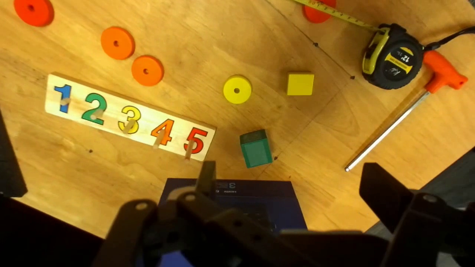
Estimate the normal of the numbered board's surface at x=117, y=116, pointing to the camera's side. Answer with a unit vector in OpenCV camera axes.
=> x=-0.01, y=0.44, z=-0.90
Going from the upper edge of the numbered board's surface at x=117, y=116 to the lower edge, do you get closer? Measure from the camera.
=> no
